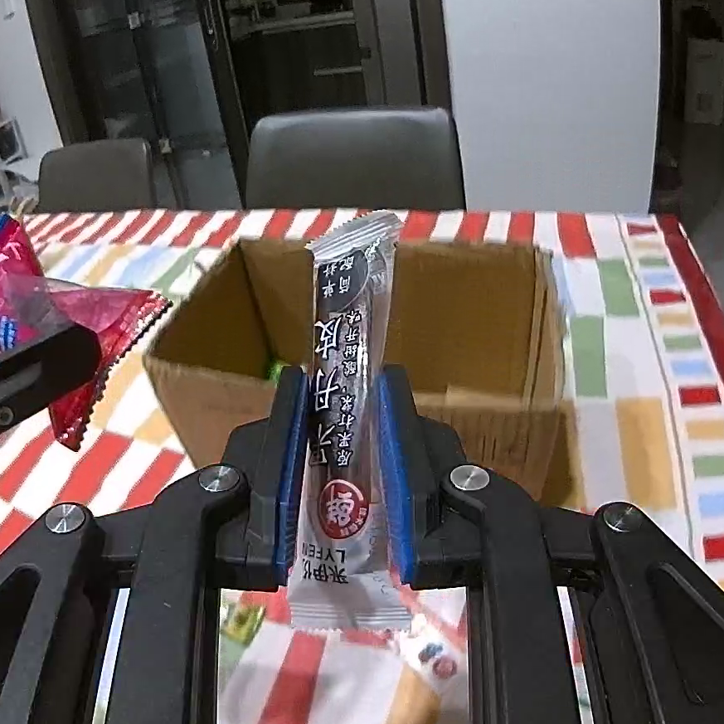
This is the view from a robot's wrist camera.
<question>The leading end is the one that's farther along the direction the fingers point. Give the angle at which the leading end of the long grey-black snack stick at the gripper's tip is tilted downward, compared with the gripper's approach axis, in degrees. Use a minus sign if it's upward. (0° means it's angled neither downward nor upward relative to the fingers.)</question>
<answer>-50</answer>
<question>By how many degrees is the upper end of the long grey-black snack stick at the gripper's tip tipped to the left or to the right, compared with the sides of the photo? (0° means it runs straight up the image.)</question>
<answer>3° to the right</answer>
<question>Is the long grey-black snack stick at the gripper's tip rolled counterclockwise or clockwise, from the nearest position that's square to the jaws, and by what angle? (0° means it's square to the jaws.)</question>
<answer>3° clockwise</answer>
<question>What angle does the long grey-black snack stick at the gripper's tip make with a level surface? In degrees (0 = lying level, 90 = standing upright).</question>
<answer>34°</answer>
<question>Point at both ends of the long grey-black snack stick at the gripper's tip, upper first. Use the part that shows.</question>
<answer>(x=354, y=210) and (x=336, y=628)</answer>
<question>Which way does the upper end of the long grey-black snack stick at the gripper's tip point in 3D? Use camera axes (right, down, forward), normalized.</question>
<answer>(0.03, -0.98, 0.21)</answer>
